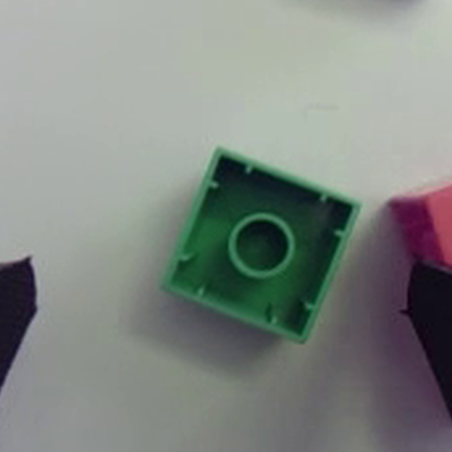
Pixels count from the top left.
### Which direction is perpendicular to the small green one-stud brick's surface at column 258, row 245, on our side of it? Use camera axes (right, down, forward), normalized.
x=-0.09, y=0.07, z=-0.99

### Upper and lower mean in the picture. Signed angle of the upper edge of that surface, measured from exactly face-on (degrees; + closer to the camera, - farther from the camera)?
6

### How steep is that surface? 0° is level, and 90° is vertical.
2 deg

